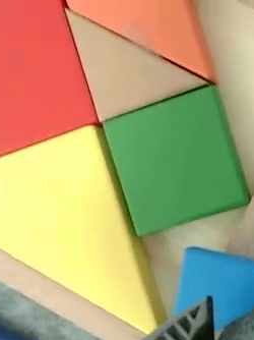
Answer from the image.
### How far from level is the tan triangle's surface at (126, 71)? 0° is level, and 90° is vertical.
1°.

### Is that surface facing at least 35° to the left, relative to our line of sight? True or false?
False.

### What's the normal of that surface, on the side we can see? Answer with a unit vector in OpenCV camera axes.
[-0.38, -0.05, -0.92]

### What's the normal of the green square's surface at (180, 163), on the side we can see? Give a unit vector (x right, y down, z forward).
[-0.41, -0.04, -0.91]

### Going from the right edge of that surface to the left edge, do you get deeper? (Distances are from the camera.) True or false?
True.

